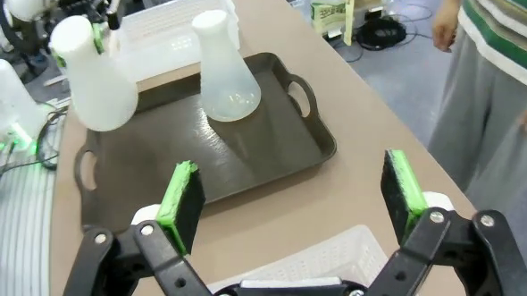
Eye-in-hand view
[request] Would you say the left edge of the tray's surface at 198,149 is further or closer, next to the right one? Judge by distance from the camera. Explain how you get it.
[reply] Normal (right, down, forward): (-0.16, -0.62, -0.77)
Result: further
